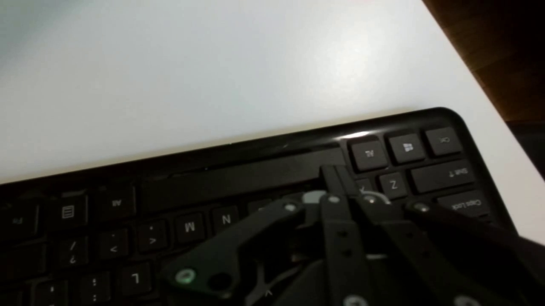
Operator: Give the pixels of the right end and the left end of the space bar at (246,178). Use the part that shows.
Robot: (343,157) and (142,200)
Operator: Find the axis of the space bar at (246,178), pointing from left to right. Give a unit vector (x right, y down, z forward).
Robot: x=0.97, y=-0.20, z=0.12
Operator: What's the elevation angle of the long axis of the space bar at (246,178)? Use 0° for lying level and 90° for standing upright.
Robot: 0 degrees
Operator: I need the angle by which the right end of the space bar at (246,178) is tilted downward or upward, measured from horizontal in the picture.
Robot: 12 degrees upward
